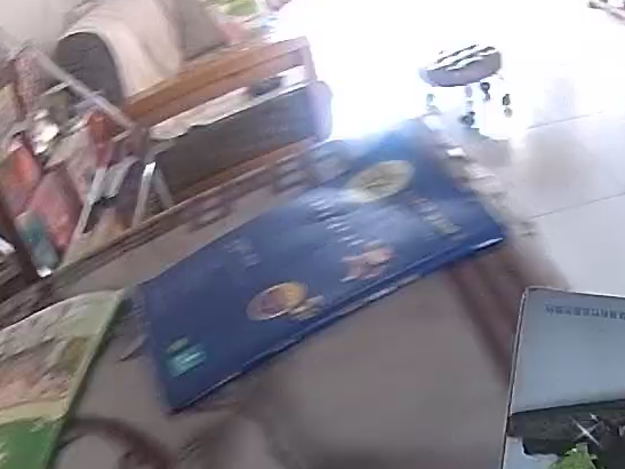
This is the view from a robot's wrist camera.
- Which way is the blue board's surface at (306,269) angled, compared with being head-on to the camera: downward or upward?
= upward
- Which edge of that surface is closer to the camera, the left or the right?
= the right edge
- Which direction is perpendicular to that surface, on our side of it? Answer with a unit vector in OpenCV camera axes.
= (-0.31, -0.81, -0.49)
